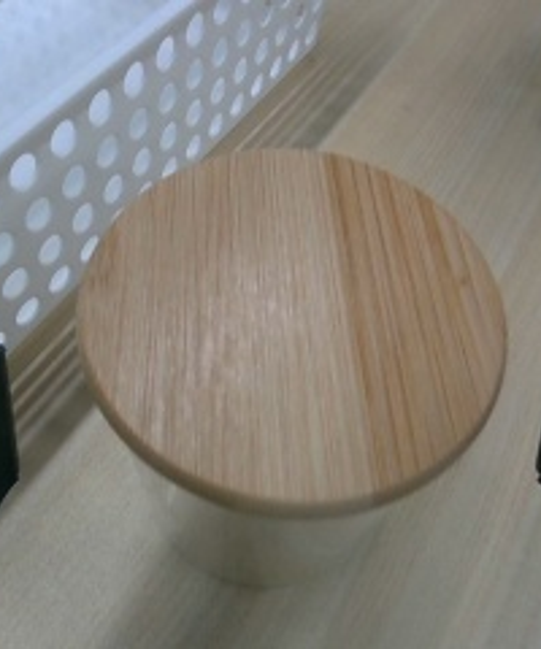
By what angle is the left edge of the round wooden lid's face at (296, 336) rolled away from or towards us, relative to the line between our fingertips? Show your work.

Normal (right, down, forward): x=0.06, y=-0.58, z=-0.82
Line between the fingertips: x=1.00, y=0.00, z=0.07
Result: 0 deg.

